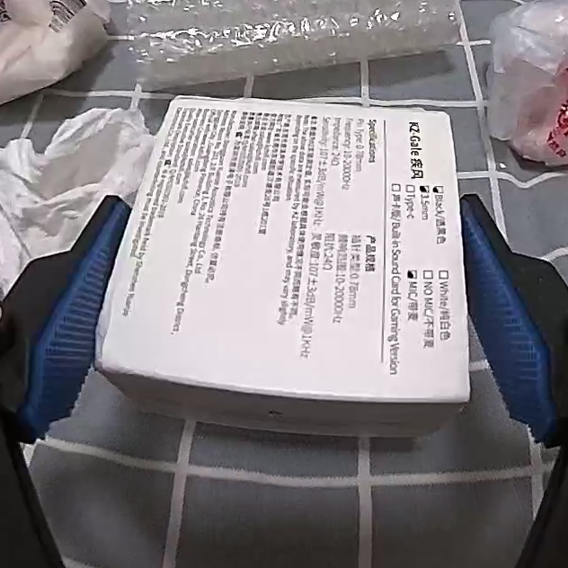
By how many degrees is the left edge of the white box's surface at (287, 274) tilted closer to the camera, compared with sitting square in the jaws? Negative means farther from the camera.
-2
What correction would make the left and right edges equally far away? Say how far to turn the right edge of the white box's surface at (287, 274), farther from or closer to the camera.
turn it 3 degrees farther from the camera
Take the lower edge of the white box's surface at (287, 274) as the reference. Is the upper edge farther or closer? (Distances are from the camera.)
farther
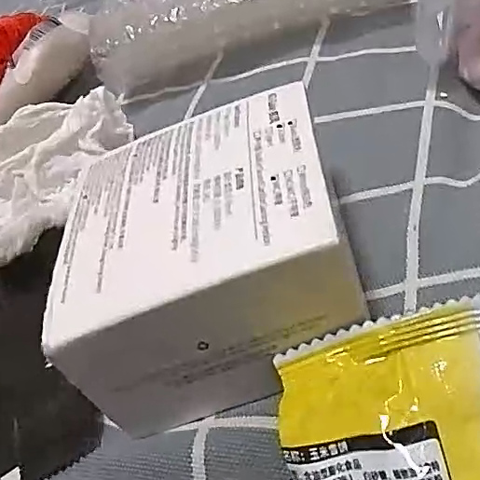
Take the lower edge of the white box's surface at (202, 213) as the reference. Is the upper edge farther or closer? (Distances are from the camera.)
farther
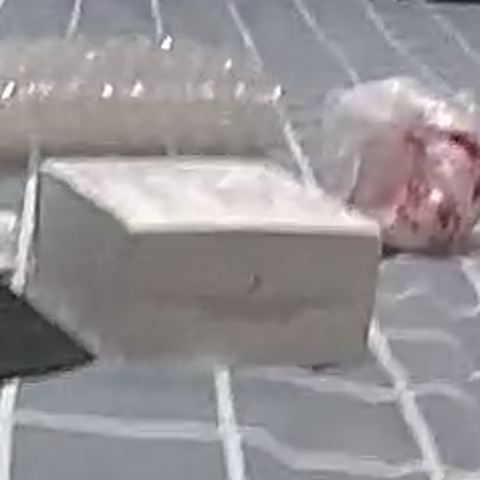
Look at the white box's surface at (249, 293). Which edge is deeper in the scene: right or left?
the right edge
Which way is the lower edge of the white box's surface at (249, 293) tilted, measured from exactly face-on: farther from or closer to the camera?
farther from the camera
